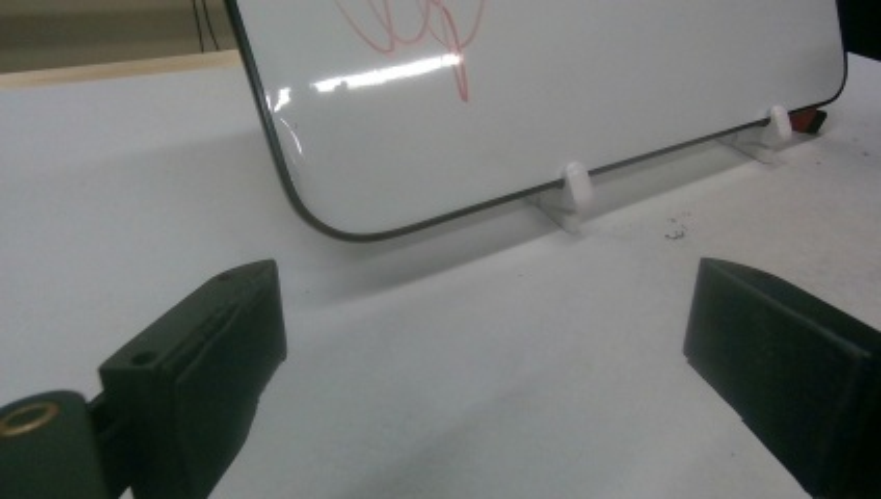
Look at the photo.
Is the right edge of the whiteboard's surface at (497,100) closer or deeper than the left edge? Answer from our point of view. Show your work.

Normal (right, down, forward): (0.39, 0.00, -0.92)
Result: Deeper

